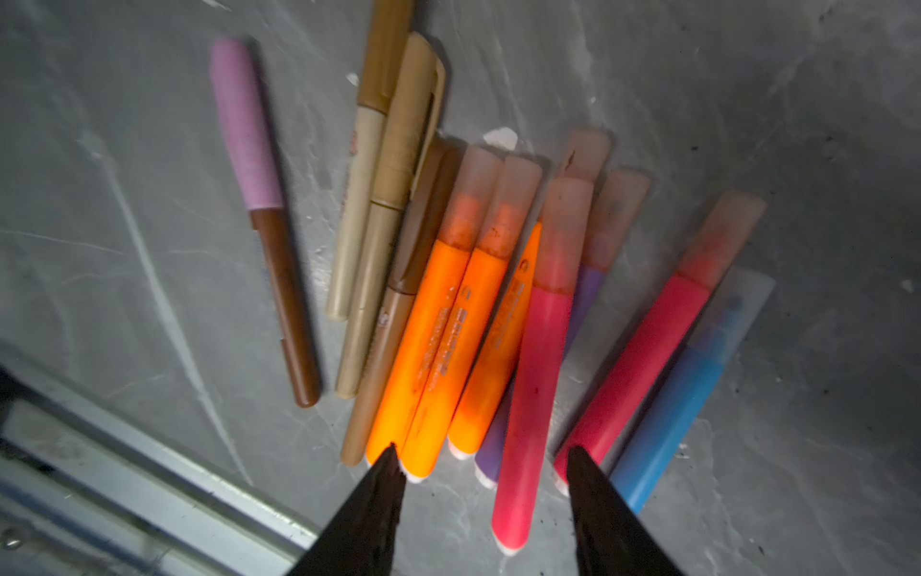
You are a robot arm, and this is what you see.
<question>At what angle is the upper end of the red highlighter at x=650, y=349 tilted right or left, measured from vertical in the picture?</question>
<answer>33 degrees right</answer>
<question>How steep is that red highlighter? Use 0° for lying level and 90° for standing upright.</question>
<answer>1 degree</answer>
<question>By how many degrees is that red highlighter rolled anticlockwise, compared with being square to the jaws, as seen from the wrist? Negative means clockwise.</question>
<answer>-32</answer>
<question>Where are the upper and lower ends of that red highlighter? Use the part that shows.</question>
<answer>x=750, y=195 and x=558, y=488</answer>
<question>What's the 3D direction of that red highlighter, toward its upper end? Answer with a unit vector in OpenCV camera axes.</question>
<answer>(0.49, -0.85, -0.19)</answer>
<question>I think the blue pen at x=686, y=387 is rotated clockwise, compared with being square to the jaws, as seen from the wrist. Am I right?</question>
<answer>Yes</answer>
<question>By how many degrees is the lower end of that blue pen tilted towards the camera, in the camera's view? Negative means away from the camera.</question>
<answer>-6</answer>
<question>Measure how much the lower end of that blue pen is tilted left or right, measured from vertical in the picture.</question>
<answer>30 degrees left</answer>
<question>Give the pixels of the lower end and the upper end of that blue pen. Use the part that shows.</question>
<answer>x=620, y=500 and x=754, y=270</answer>
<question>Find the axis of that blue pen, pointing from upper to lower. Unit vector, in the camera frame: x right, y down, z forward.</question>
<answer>(-0.44, 0.88, 0.18)</answer>
